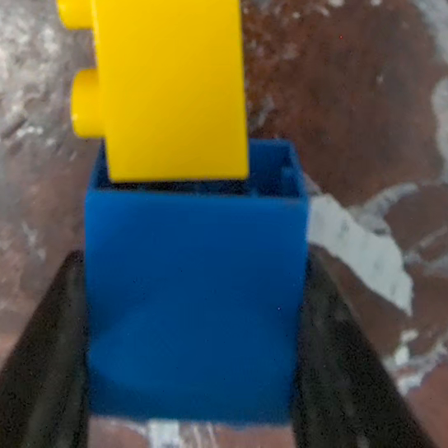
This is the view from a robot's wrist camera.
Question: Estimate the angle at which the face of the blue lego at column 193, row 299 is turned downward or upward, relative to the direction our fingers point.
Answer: up by 18 degrees

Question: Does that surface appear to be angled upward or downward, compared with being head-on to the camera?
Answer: down

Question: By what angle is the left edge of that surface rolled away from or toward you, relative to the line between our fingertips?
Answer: away by 2 degrees

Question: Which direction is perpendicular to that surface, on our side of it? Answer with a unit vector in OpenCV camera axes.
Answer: [0.04, 0.55, -0.84]

